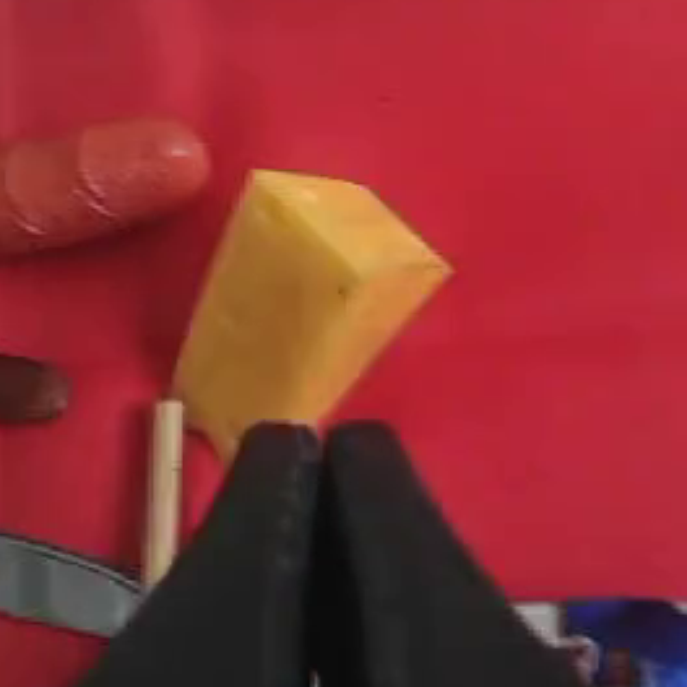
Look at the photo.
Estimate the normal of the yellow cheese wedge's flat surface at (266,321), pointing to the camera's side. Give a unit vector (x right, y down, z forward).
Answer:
(-0.63, 0.27, -0.73)
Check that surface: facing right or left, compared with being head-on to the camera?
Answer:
Left
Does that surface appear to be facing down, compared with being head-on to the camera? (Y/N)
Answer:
Y
